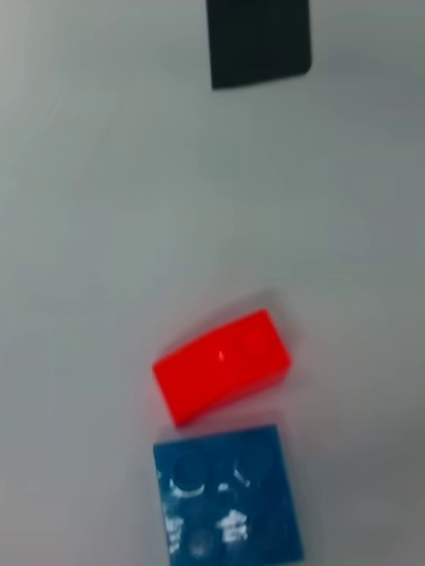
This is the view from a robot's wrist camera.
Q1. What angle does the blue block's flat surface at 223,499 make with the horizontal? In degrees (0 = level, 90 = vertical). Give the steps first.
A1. Normal (right, down, forward): (0.06, -0.32, -0.95)
Up: (0.04, -0.30, -0.95)
Result: 2°

